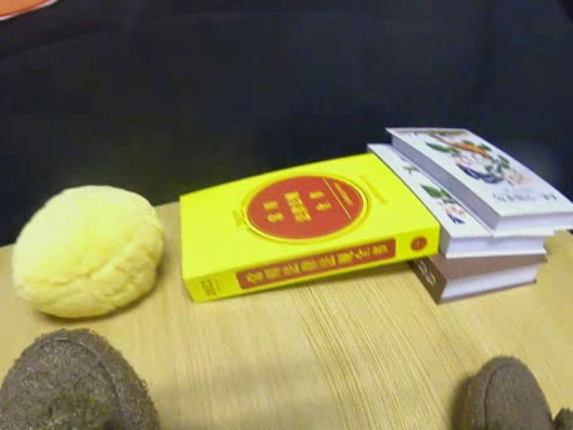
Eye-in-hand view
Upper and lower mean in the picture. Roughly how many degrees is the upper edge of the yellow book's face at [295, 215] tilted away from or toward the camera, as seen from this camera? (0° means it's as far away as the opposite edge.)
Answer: Away by 54 degrees.
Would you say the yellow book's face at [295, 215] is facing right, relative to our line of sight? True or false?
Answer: False.
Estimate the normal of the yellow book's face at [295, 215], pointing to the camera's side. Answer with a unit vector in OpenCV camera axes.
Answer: x=-0.17, y=-0.79, z=-0.58
